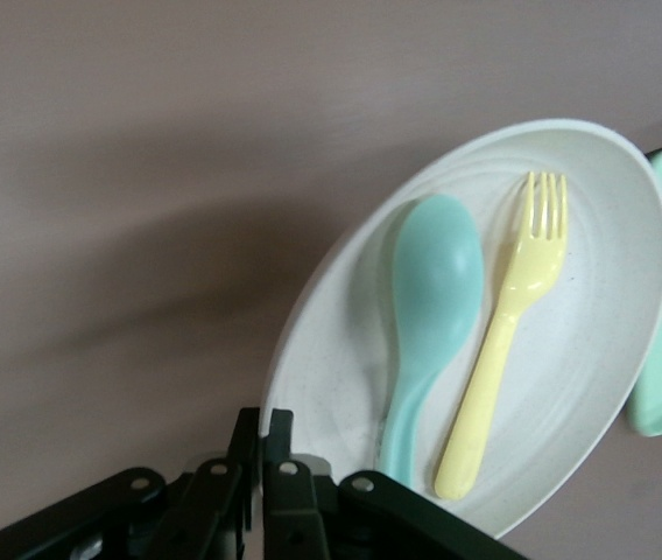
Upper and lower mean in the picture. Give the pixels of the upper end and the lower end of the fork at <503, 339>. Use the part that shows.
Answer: <563, 175> and <444, 498>
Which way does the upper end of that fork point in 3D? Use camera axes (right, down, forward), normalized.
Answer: x=0.20, y=-0.93, z=-0.30
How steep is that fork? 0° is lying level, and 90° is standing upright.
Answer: 11°
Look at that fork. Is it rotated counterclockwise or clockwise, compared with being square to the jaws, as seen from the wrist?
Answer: clockwise
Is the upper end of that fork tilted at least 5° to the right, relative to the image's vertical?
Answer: yep
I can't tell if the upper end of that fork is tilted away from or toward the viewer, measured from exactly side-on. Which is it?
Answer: toward the viewer
